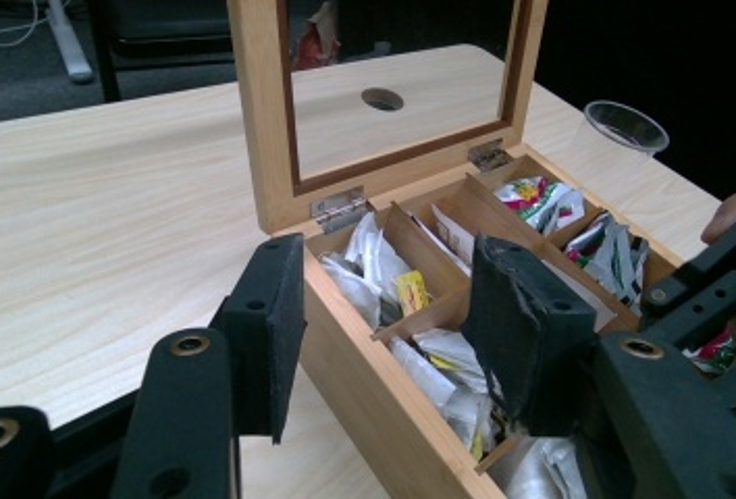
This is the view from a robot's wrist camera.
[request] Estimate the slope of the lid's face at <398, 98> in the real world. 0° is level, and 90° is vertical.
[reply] 69°
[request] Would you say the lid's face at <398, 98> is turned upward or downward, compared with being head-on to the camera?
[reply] down
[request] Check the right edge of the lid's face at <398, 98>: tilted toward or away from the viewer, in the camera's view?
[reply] away
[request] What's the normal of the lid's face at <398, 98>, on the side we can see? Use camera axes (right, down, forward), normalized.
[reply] (0.64, 0.38, -0.66)
